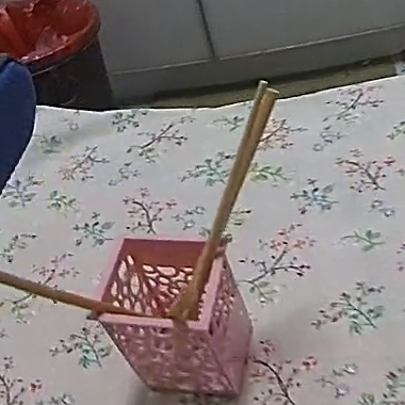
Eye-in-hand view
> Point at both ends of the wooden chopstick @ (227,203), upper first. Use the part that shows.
(271,84) and (182,321)
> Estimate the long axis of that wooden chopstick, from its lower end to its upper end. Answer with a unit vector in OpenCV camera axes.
(0.34, -0.91, -0.26)
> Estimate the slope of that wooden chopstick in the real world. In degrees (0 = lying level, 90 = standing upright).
46 degrees
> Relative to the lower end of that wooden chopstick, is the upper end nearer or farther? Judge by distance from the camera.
nearer
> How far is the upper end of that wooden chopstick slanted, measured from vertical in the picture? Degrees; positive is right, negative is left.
21
